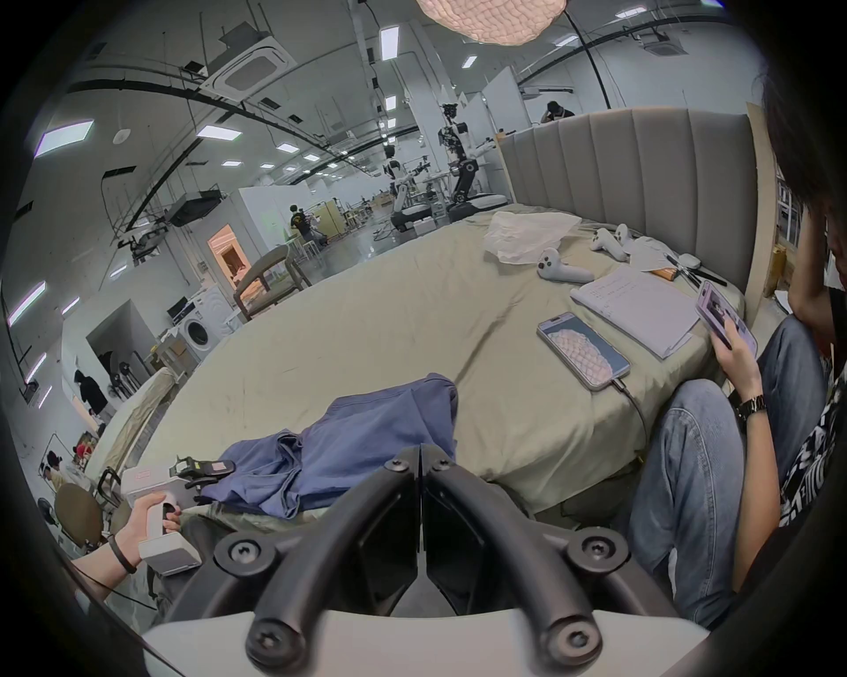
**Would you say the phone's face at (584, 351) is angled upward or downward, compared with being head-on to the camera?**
Up

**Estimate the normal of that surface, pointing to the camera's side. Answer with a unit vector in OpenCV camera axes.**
x=-0.33, y=-0.76, z=-0.55

